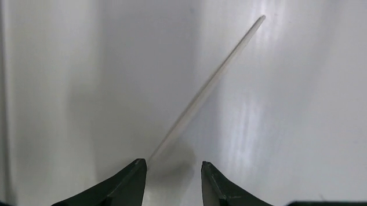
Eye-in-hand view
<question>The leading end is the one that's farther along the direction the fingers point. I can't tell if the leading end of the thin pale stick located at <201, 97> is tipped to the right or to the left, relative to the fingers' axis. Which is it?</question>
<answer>to the right</answer>
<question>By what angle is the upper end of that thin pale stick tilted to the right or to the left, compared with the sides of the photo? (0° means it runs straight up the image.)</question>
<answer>to the right by 37 degrees</answer>
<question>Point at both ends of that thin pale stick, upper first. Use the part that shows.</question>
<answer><263, 15> and <147, 167></answer>
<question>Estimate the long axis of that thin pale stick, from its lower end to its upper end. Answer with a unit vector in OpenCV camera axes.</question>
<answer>(0.61, -0.79, 0.04)</answer>
